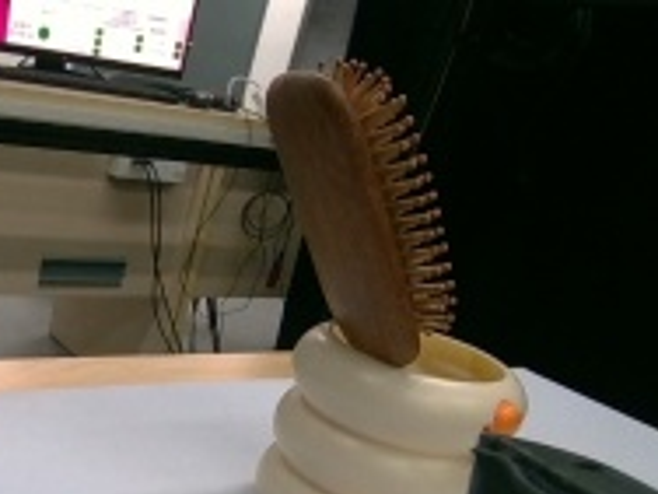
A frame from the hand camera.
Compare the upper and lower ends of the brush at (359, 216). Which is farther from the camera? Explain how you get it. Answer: Ends: lower (397, 366); upper (318, 59)
Axis, upper to lower (right, down, forward): x=0.27, y=0.91, z=0.32
Result: the lower end
